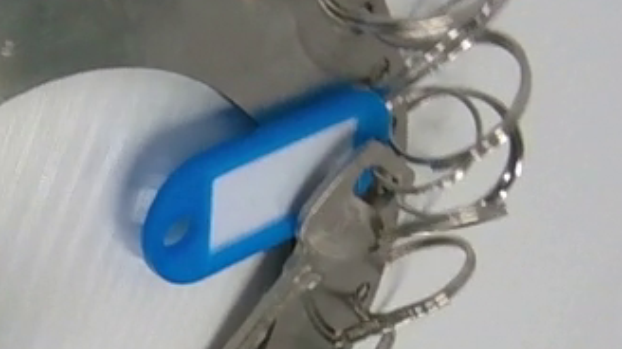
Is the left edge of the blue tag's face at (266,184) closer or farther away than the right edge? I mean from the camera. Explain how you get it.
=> Normal (right, down, forward): x=0.72, y=0.35, z=-0.60
Result: closer
